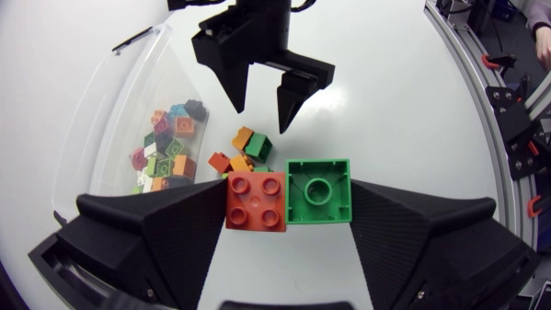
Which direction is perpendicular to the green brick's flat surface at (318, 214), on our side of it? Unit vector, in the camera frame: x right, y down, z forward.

x=-0.10, y=-0.21, z=-0.97

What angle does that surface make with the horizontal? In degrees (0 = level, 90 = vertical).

12 deg

